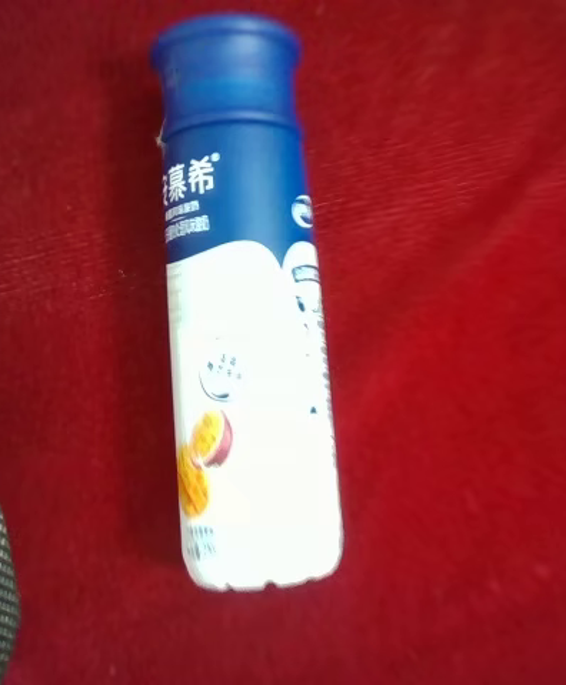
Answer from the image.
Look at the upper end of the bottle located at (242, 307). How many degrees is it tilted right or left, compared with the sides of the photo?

left by 4 deg

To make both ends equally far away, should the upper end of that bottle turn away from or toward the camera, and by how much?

turn it toward the camera by 10 deg

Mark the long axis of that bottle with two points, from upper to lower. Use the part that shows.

(221, 14) and (262, 588)

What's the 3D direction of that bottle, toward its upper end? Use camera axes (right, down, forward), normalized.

[-0.07, -0.99, 0.12]

